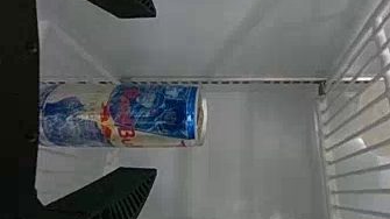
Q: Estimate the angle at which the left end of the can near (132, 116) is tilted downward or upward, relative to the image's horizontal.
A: 0°
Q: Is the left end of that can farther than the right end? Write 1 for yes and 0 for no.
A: 1
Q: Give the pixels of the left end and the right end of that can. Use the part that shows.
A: (37, 116) and (206, 117)
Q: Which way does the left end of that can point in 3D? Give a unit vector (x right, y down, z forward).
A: x=-0.98, y=-0.01, z=0.19
